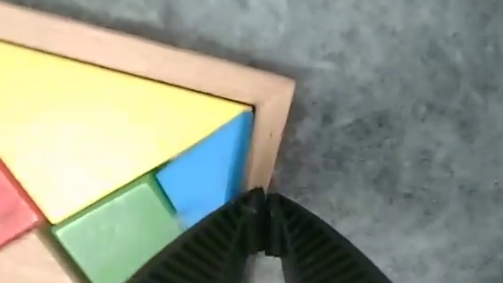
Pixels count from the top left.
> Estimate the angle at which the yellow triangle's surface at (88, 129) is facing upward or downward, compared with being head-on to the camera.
13° down
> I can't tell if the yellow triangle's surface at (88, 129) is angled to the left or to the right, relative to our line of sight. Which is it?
Left
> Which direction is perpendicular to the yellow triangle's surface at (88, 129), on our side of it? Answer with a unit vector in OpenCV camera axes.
(-0.08, 0.23, -0.97)
